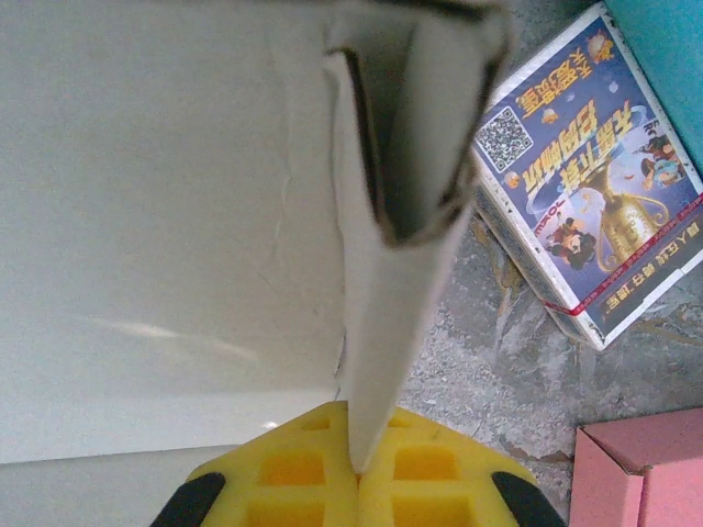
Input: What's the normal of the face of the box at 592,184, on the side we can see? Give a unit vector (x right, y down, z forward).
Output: (0.19, 0.16, -0.97)
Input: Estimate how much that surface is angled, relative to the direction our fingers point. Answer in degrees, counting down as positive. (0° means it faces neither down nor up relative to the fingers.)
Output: -16
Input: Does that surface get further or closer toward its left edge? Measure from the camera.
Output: closer
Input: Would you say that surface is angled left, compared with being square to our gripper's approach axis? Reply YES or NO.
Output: NO
